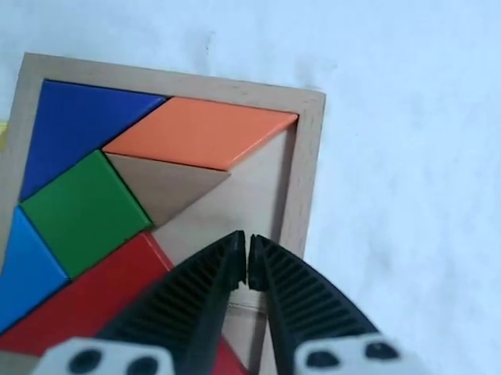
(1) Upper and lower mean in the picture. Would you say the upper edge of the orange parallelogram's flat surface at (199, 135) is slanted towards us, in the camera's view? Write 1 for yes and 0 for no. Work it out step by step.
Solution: Normal (right, down, forward): [0.01, -0.13, -0.99]
Result: 0
